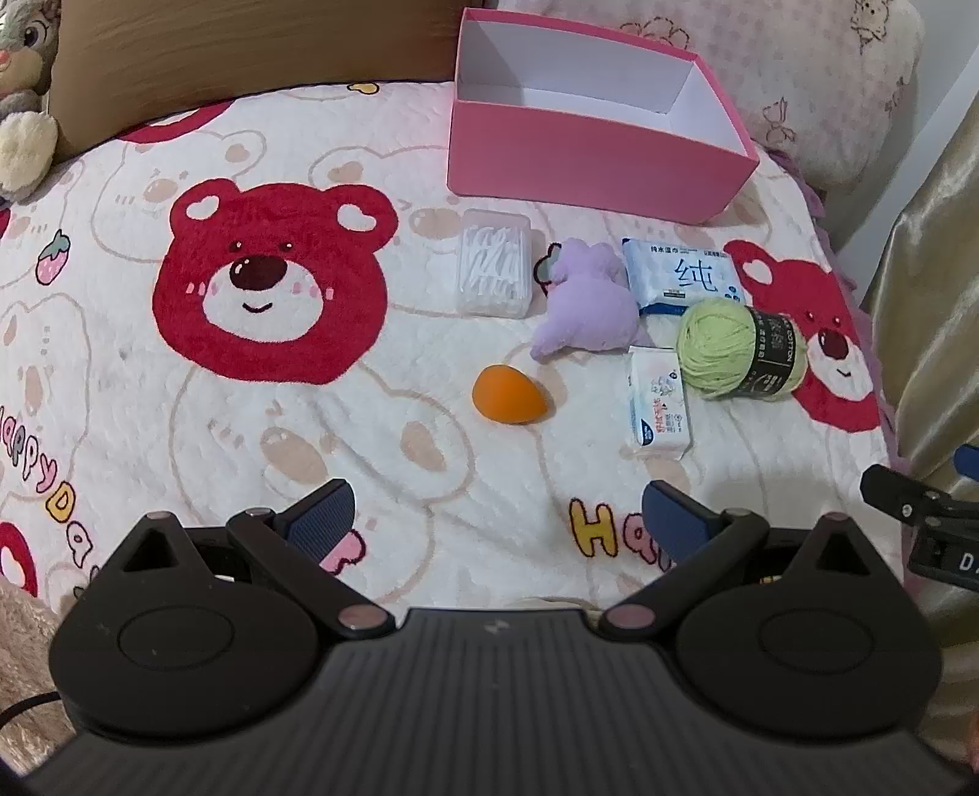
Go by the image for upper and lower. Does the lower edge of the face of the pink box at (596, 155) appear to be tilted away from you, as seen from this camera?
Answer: yes
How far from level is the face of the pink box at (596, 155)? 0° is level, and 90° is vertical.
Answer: 87°
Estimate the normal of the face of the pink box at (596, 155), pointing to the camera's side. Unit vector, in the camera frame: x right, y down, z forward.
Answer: (-0.02, 0.96, -0.28)
